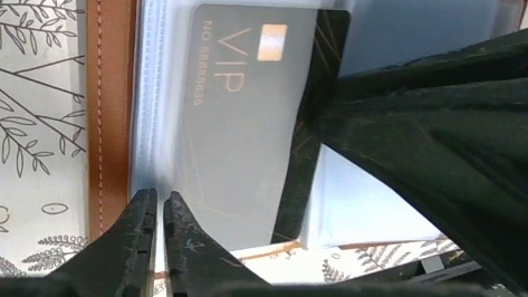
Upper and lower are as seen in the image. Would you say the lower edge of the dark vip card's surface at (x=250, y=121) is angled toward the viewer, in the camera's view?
No

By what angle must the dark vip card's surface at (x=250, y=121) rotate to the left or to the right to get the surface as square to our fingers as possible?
Turn it to the left by 19 deg

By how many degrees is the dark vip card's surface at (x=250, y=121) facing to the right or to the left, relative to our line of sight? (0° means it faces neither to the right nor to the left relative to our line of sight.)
To the right by 29 deg

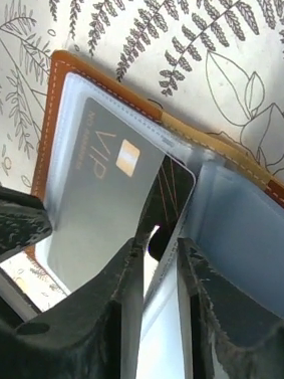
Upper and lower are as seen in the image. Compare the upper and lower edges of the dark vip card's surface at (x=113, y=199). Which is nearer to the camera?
The upper edge

